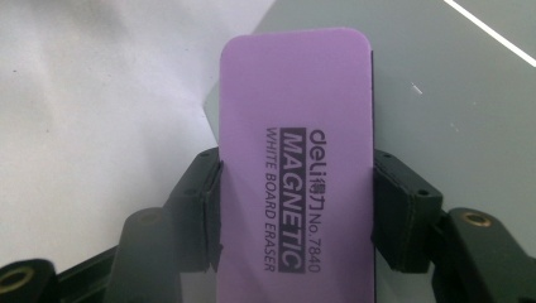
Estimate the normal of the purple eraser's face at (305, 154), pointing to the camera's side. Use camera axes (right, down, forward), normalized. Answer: (-0.14, -0.07, -0.99)
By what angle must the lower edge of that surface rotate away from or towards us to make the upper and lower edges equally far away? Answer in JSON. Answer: {"turn": "away", "degrees": 4}
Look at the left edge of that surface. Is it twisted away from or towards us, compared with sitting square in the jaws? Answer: Away.
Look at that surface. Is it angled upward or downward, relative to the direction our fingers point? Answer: Up.
